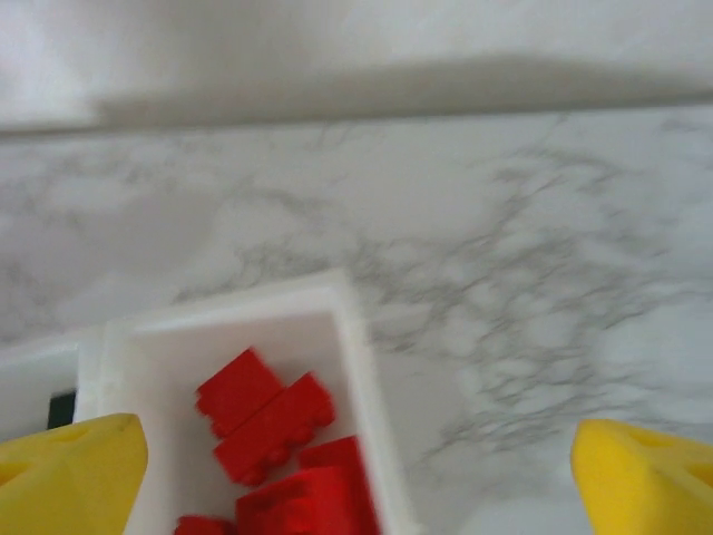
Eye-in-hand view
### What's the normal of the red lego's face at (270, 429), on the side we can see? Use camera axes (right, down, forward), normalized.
x=-0.02, y=-0.44, z=-0.90

